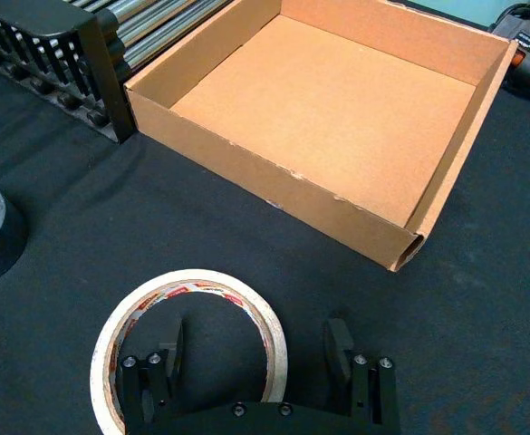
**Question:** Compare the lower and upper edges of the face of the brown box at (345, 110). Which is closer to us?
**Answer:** the lower edge

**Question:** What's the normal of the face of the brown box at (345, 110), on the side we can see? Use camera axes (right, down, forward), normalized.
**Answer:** [0.05, -0.54, -0.84]

